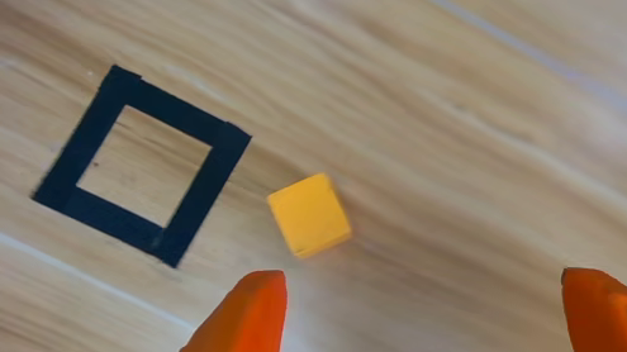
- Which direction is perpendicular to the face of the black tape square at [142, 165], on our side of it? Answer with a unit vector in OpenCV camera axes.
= x=-0.04, y=-0.24, z=-0.97
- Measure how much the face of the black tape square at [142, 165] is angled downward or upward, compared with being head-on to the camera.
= Up by 15°.
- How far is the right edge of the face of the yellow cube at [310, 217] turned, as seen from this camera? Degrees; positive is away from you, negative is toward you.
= -4
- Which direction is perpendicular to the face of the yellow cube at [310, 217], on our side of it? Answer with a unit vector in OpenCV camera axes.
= x=-0.06, y=-0.21, z=-0.98
